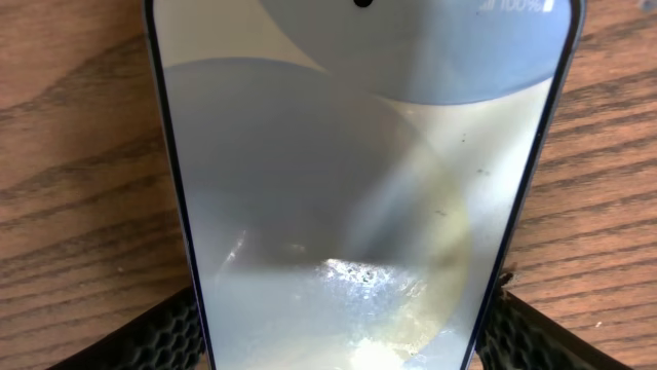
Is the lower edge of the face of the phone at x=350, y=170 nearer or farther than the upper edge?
farther
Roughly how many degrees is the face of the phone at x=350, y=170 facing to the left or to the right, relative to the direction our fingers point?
0 degrees
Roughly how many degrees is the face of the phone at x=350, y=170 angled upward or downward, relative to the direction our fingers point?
0 degrees
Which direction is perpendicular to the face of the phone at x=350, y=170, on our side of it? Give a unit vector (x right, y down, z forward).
[-0.01, 0.45, -0.89]
